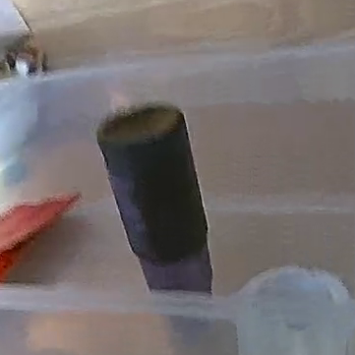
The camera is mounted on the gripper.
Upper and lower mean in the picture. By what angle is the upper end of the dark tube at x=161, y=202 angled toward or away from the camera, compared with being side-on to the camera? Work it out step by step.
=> Ends: upper x=134, y=106; lower x=188, y=299
Axis, lower to upper (right, down, forward): x=-0.22, y=-0.85, z=-0.48
Result: toward the camera by 32°
